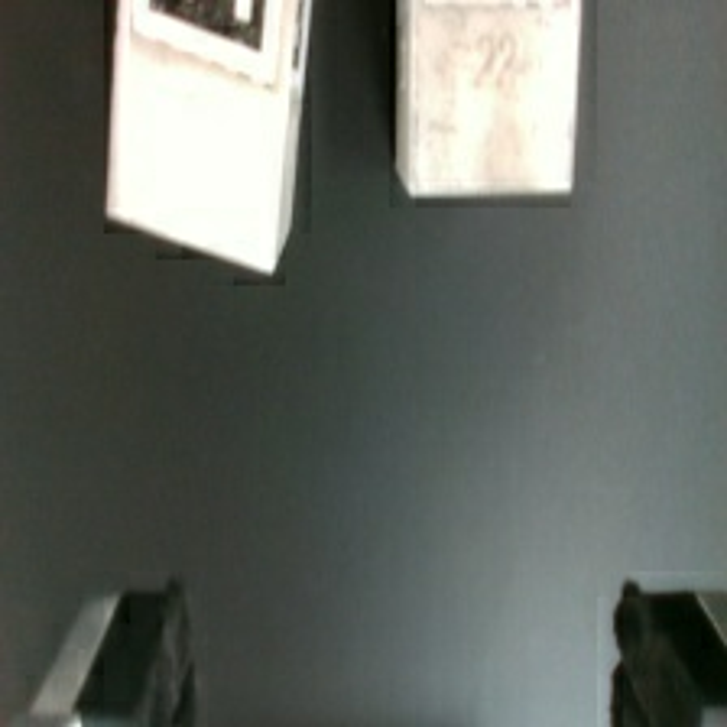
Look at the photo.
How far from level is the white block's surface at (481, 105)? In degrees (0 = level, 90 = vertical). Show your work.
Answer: Normal (right, down, forward): x=0.01, y=0.26, z=-0.96
Up: x=0.03, y=0.29, z=-0.96
Result: 2°.
